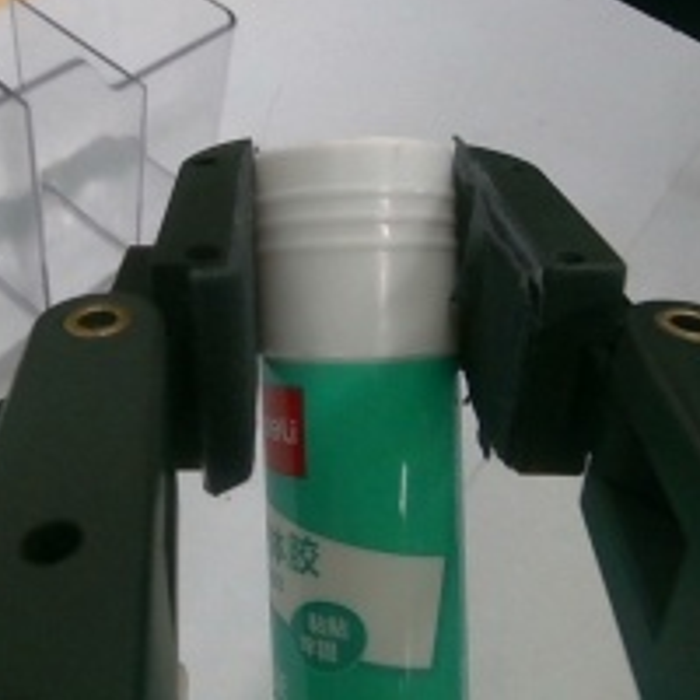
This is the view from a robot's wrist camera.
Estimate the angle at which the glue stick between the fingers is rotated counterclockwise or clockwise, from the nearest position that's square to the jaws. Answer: 0 degrees
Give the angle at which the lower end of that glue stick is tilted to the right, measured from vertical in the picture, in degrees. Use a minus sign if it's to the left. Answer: 0
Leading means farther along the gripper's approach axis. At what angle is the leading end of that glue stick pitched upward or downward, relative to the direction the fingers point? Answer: upward by 71 degrees
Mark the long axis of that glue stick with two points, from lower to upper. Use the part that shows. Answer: (365,699) and (361,138)
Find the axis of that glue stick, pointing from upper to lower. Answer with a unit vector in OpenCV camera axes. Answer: (0.00, 1.00, 0.06)
